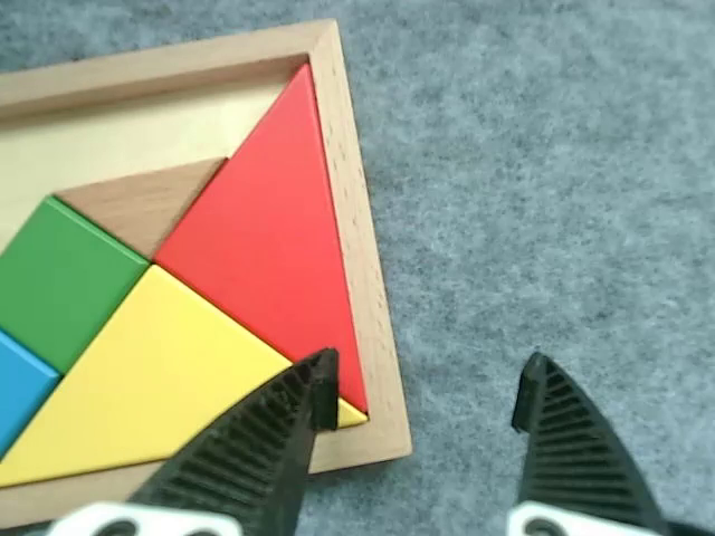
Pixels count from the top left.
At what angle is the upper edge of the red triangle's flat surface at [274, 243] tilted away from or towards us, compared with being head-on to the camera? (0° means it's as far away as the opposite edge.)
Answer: away by 12°
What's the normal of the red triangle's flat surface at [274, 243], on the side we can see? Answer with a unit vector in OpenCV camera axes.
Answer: [-0.02, -0.16, -0.99]
